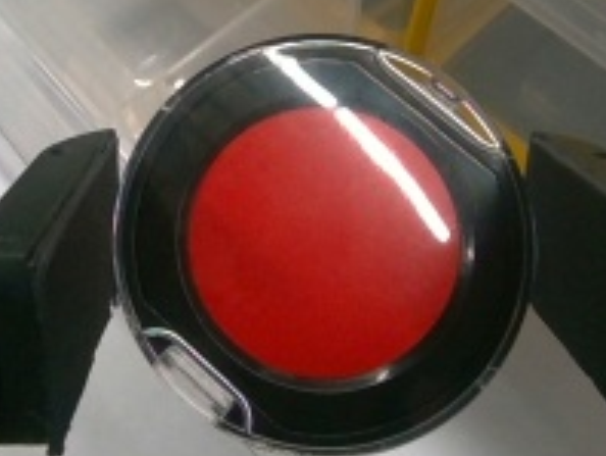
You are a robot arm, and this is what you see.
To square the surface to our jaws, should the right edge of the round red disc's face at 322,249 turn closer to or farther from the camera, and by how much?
Turn it farther from the camera by 2°

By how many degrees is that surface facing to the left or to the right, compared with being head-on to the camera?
Right by 4°

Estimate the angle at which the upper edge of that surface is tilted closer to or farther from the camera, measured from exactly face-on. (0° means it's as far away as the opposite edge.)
Farther by 3°

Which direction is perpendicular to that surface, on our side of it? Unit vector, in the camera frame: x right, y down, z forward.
x=0.04, y=-0.08, z=-1.00

